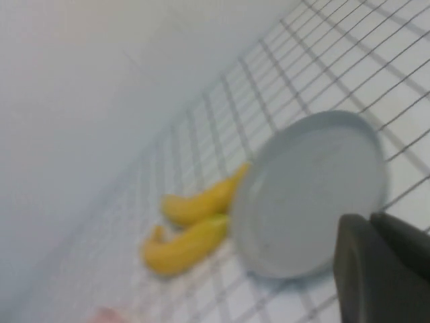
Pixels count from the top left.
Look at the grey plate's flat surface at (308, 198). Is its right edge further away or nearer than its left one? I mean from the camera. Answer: Nearer
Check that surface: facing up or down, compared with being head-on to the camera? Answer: Up
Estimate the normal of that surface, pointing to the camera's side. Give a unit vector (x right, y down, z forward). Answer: [-0.73, -0.52, -0.45]
